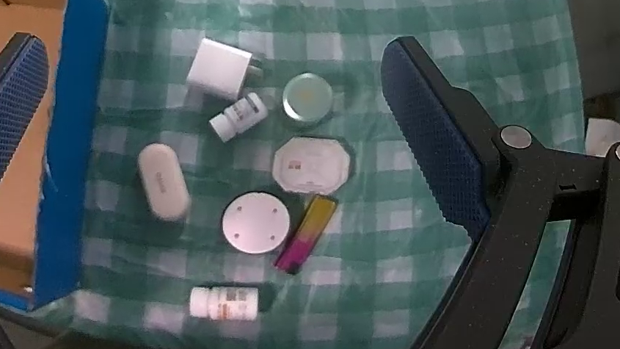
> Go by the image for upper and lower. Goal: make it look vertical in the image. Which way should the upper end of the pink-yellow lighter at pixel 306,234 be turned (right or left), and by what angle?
Turn it 29° left
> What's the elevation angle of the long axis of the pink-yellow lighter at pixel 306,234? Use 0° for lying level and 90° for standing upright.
2°
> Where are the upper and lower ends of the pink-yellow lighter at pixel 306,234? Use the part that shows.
327,196 and 284,272
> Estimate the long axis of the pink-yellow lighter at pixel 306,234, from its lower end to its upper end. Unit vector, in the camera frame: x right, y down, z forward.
x=0.42, y=-0.90, z=0.07
